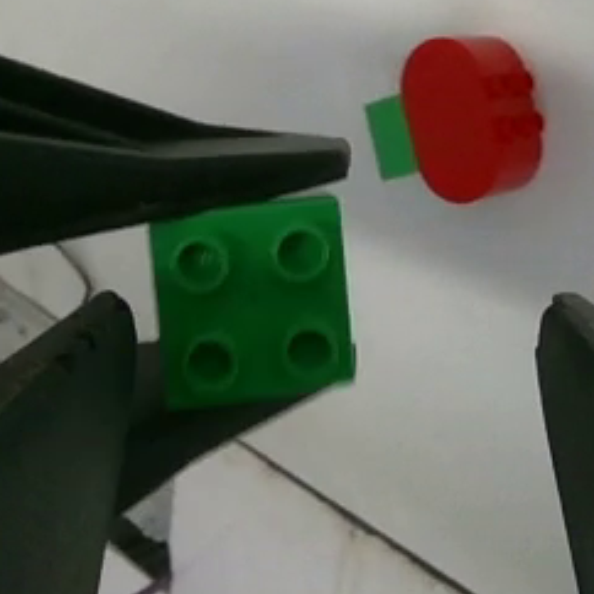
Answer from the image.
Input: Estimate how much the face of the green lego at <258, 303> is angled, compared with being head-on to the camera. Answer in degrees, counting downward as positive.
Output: 13
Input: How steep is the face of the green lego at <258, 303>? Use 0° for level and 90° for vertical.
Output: 49°.
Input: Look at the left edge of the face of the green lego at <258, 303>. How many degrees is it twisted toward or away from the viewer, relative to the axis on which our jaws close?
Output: 8° toward.
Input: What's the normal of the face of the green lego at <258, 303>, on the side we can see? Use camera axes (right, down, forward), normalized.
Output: x=0.09, y=0.22, z=-0.97
